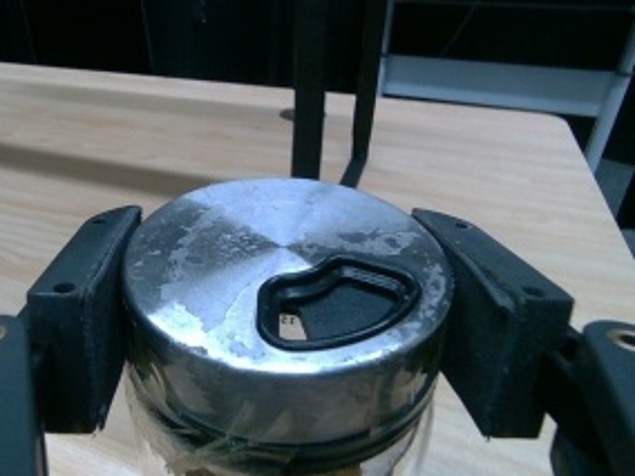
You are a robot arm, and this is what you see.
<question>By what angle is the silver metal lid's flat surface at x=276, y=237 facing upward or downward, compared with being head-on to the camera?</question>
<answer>54 degrees upward.</answer>
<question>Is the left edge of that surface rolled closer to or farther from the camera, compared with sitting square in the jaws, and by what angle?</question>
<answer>1 degree farther from the camera.</answer>
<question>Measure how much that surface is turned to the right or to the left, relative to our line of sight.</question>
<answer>4 degrees to the right.</answer>
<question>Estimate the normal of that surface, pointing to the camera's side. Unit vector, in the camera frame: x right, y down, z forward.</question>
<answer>[0.08, -0.81, -0.58]</answer>
